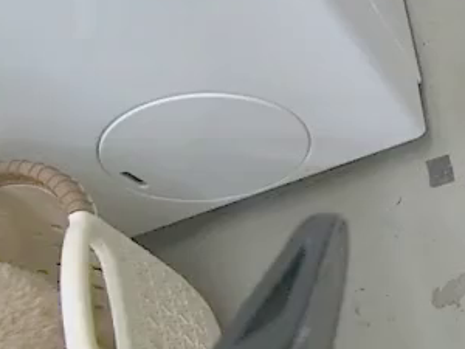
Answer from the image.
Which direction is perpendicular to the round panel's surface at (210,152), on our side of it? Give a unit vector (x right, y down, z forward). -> x=0.08, y=0.86, z=-0.51
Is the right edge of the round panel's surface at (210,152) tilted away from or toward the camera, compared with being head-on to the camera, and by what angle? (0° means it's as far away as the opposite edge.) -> away from the camera by 7°
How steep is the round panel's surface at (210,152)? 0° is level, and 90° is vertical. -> 89°
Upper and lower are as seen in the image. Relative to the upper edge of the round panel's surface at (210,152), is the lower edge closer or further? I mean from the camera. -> further
